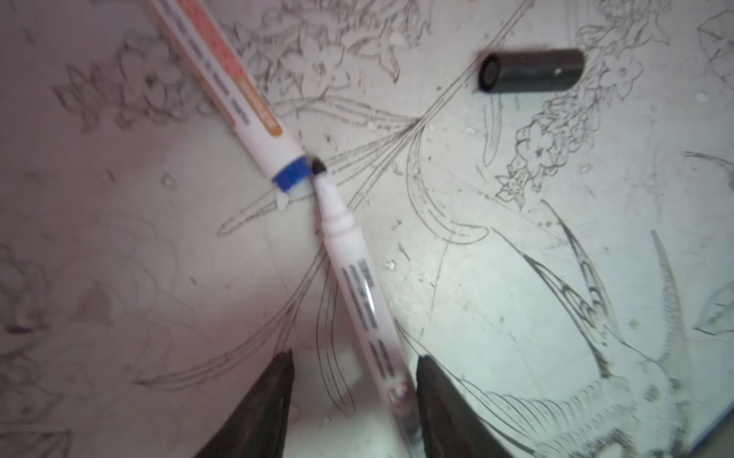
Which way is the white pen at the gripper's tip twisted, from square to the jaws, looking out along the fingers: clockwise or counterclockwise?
counterclockwise
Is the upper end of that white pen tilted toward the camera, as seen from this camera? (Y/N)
Y
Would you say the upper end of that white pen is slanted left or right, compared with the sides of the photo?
left
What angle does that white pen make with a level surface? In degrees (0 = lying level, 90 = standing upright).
5°
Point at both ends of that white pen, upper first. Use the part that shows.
column 314, row 159 and column 418, row 453
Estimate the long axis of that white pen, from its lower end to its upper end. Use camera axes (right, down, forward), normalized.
(-0.35, -0.93, -0.09)
